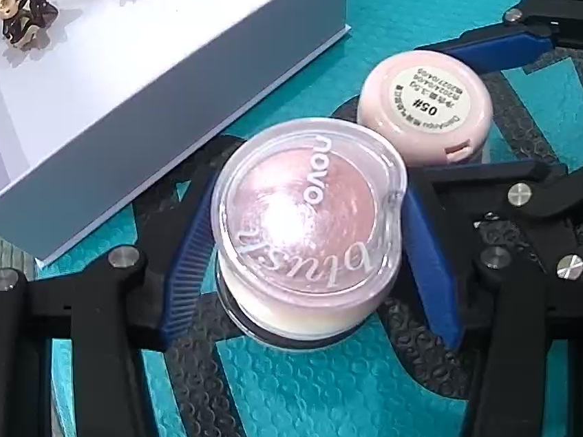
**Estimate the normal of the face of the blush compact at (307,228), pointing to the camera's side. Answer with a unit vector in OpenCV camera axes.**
[0.04, -0.35, -0.94]

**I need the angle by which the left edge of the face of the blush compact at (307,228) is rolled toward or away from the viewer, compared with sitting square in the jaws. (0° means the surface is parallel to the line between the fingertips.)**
toward by 4°

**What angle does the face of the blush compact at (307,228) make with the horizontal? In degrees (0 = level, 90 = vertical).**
5°

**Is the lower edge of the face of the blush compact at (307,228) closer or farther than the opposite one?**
closer

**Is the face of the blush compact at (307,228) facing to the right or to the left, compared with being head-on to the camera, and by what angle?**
right by 4°

